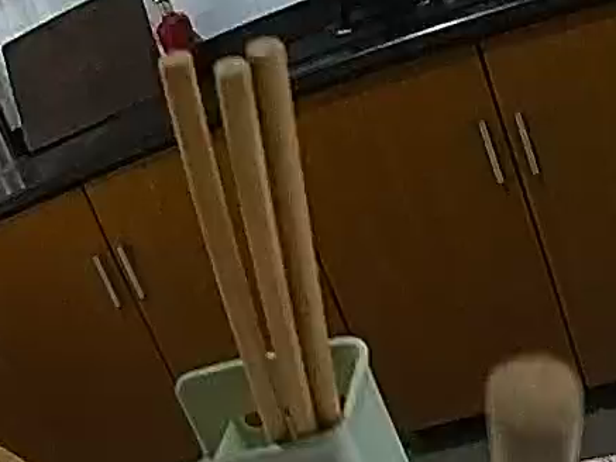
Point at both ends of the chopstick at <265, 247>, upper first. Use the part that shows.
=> <234, 56> and <305, 437>
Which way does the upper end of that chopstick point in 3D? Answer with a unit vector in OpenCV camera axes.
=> [-0.11, -0.76, -0.64]
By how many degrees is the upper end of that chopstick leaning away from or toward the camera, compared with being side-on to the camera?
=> 43° toward.
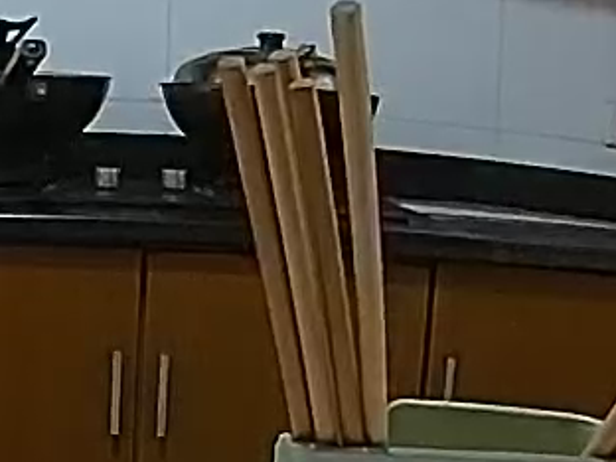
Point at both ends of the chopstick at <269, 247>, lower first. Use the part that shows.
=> <302, 438> and <230, 57>
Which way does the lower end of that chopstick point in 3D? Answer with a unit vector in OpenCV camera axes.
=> [0.13, 0.86, 0.49]
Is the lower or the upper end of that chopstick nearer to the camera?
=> Upper.
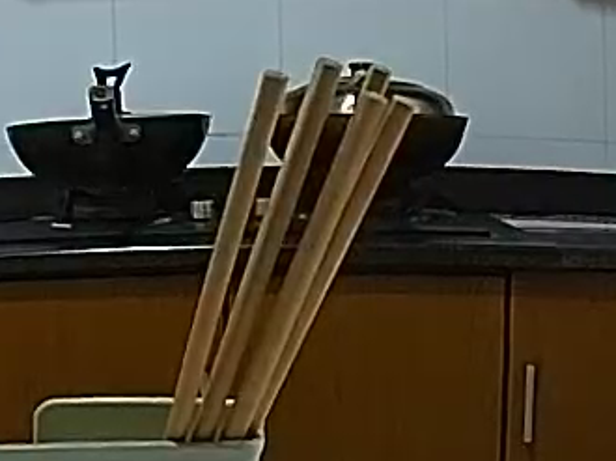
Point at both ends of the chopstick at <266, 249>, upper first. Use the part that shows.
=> <332, 59> and <202, 440>
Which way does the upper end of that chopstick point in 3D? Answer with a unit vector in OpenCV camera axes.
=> [0.31, -0.88, -0.35]
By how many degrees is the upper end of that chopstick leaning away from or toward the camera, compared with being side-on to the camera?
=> 23° toward.
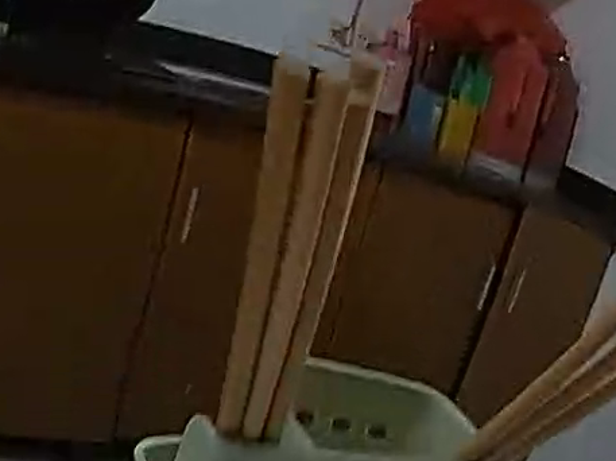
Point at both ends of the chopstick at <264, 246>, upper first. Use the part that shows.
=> <292, 58> and <225, 434>
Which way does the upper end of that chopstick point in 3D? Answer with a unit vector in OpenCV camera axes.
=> [0.19, -0.76, -0.63]
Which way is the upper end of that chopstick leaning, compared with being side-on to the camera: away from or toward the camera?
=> Toward.
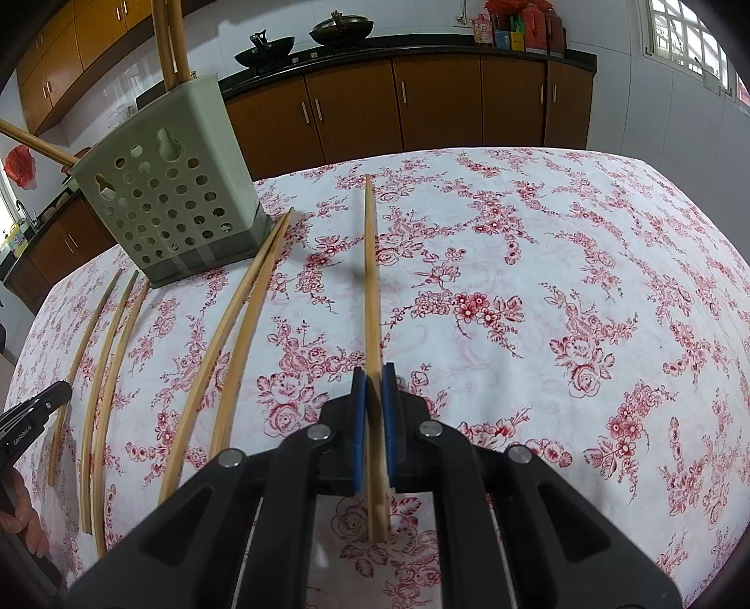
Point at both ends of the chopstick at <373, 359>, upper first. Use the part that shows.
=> <368, 174> and <378, 542>
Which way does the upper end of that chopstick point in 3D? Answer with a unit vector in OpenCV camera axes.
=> [-0.03, -0.76, 0.65]
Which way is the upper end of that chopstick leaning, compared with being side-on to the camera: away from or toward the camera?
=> Away.
